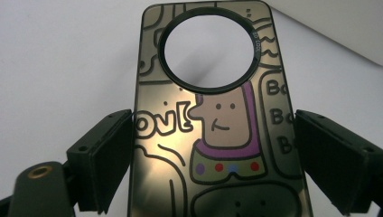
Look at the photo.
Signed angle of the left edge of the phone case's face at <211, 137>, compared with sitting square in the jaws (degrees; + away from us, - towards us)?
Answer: 2
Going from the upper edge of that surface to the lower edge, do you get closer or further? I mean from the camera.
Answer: Closer
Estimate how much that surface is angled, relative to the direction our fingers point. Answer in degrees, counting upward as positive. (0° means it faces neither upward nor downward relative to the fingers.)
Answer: 37
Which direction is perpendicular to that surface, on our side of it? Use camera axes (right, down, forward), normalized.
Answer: (-0.04, -0.33, -0.94)
